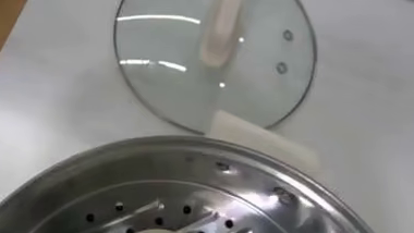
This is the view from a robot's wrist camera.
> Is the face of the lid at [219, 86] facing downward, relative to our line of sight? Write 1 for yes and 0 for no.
0
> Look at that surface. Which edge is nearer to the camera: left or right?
Left
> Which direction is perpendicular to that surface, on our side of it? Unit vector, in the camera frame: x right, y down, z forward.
[0.24, -0.45, -0.86]
